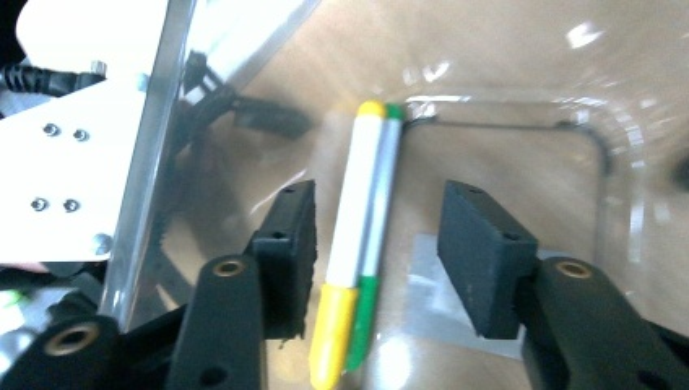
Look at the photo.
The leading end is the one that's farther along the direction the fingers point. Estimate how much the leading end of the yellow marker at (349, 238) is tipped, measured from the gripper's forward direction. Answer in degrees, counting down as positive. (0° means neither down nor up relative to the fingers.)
-64
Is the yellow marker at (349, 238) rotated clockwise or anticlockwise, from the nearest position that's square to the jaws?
clockwise
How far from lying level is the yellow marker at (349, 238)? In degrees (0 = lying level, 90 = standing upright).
3 degrees
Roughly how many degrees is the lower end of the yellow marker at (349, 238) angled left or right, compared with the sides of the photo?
10 degrees left
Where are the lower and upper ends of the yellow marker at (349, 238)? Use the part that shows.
(323, 389) and (373, 100)
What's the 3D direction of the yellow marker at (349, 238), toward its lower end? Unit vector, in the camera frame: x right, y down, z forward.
(-0.18, 0.98, -0.13)
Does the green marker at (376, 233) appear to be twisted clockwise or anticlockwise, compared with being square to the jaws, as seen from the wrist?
clockwise
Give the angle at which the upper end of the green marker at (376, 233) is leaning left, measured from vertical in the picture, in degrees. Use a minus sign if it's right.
-8
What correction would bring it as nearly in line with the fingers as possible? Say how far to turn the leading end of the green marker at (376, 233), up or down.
turn it 69 degrees down
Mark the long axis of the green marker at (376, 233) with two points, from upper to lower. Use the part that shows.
(393, 104) and (356, 371)
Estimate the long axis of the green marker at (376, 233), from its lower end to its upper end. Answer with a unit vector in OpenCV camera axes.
(0.14, -0.99, 0.06)
